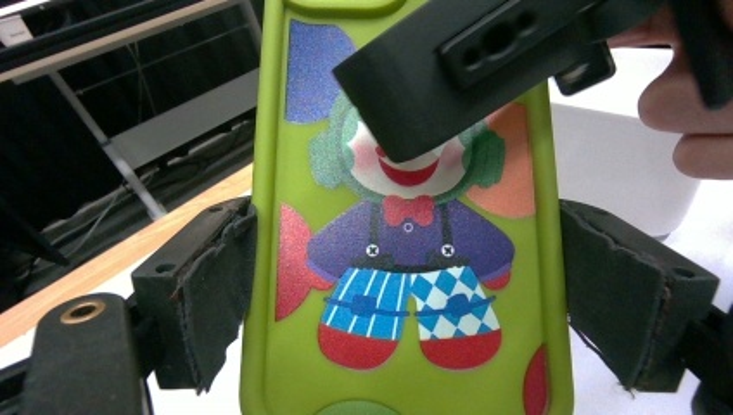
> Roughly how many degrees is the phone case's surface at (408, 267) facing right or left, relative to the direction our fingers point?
0°
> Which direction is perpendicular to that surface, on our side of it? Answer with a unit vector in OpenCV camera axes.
x=0.00, y=-0.20, z=-0.98
